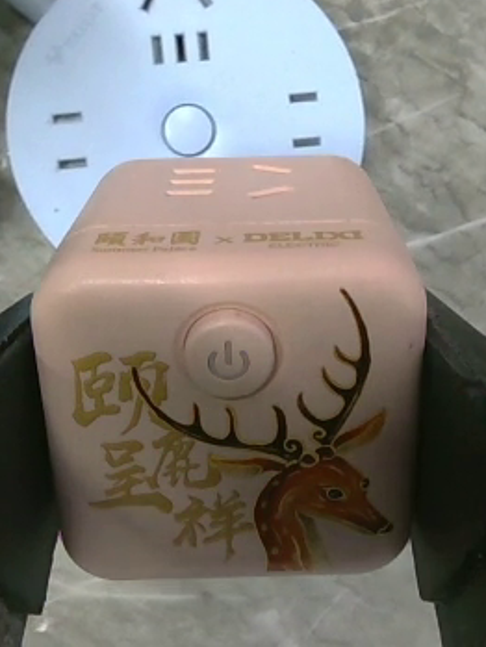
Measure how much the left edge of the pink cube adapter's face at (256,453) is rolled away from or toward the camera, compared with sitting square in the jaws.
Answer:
Toward the camera by 2°.
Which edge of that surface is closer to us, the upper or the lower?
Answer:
The upper edge.
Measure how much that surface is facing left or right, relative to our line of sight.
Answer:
Right by 1°.
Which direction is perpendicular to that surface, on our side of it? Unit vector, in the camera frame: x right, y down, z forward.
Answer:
(-0.01, 0.40, -0.92)
